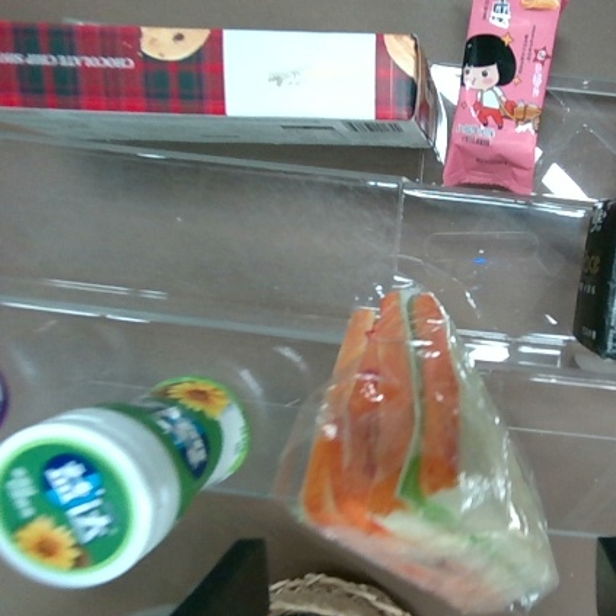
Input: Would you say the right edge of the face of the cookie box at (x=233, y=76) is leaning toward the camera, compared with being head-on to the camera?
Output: Yes.
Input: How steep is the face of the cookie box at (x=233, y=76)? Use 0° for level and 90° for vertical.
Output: 1 deg.
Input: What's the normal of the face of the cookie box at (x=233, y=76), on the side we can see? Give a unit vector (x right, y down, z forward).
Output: x=-0.31, y=0.09, z=-0.95
